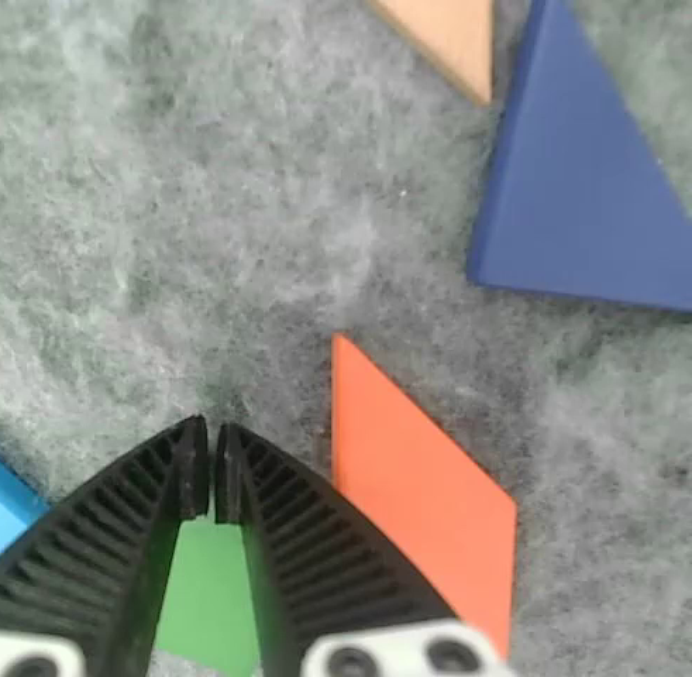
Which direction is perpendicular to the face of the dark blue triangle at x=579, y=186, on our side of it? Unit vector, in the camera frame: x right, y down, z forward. (0.15, 0.27, -0.95)
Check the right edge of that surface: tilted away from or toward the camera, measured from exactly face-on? Away
